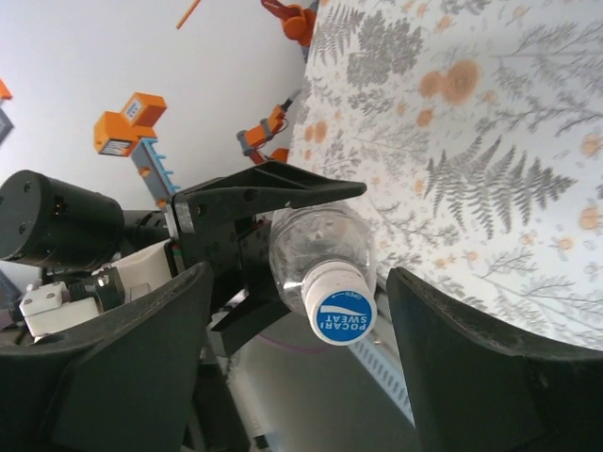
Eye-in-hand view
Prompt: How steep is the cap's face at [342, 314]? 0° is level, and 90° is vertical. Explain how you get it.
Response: Normal (right, down, forward): x=0.08, y=0.27, z=-0.96
Up: x=-0.87, y=-0.02, z=-0.49
Result: 67 degrees

